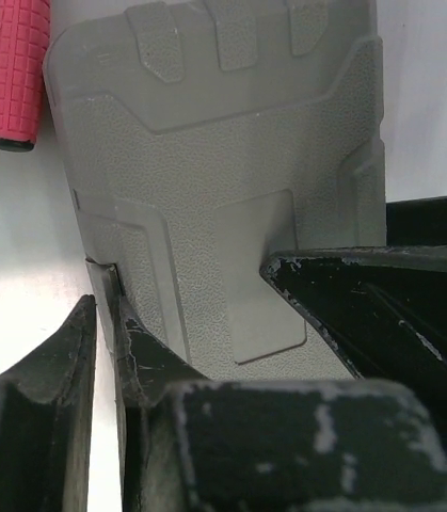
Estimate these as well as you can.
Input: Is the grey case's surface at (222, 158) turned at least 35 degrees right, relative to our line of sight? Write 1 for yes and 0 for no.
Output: 0
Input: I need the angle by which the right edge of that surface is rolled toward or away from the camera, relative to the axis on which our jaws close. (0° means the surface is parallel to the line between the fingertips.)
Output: Away by 10 degrees
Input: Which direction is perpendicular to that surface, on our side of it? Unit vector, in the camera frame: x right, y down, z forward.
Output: x=0.42, y=0.23, z=-0.88
